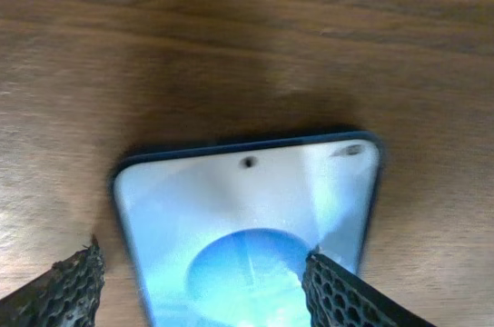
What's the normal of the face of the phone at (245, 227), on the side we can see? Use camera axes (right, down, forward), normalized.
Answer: (0.20, 0.42, -0.89)
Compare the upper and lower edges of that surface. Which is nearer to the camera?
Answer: the upper edge
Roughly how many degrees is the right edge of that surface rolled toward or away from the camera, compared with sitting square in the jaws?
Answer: 5 degrees away from the camera
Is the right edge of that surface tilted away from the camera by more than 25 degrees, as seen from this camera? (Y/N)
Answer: N
